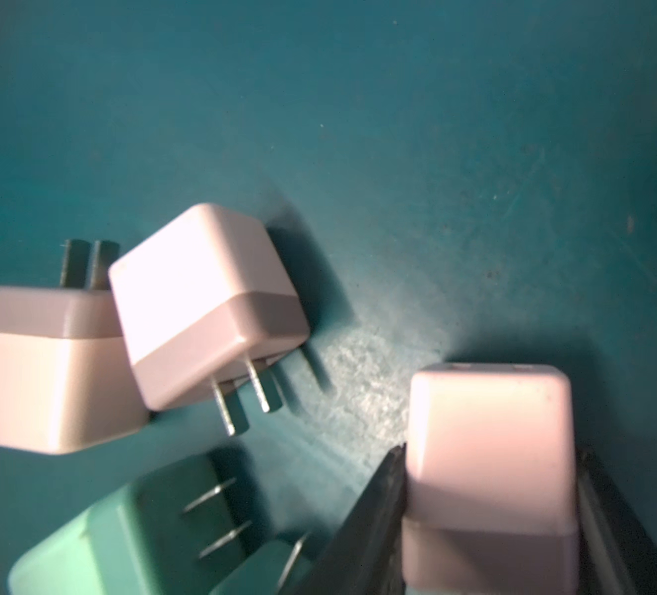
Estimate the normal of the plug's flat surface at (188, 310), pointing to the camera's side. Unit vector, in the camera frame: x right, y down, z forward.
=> (-0.50, -0.13, -0.86)
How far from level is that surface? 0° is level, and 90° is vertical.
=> 3°
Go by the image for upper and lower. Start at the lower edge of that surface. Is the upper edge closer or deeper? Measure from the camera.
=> deeper
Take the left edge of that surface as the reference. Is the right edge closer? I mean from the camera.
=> yes
